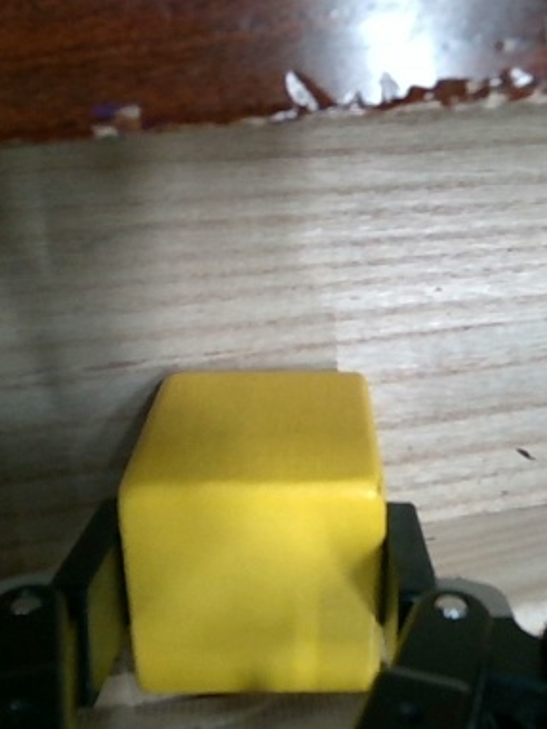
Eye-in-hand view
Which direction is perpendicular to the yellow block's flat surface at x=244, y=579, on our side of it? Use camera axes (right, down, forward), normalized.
(-0.03, 0.35, -0.94)
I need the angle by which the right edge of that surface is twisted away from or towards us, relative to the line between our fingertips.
0 deg.
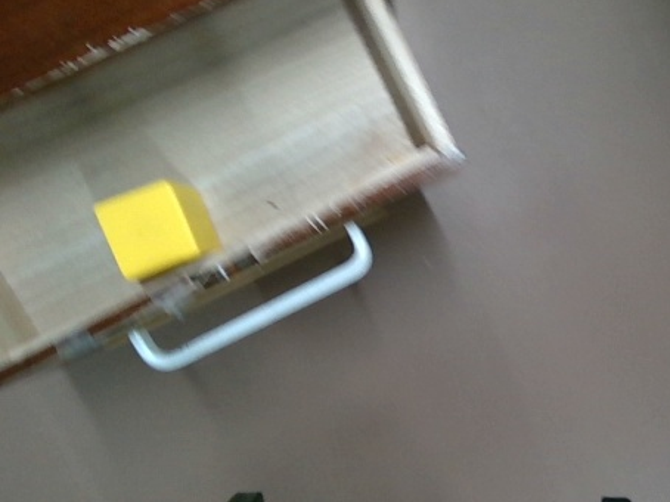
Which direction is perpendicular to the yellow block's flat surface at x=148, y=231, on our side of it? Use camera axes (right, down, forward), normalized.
(-0.05, -0.12, -0.99)
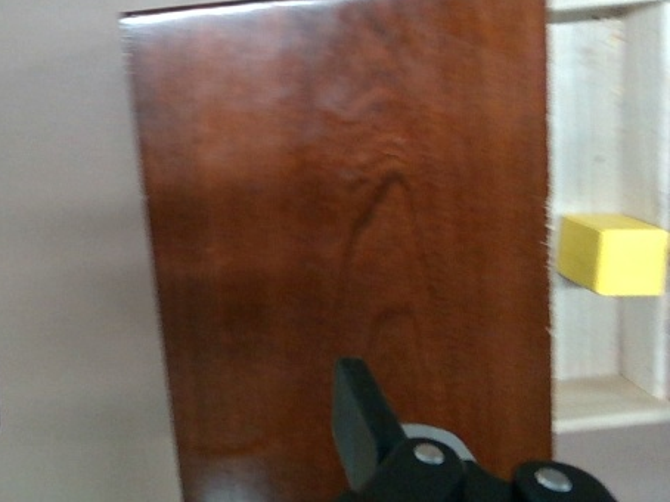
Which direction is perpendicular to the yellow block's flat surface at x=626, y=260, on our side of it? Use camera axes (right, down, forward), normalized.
(0.15, 0.30, -0.94)
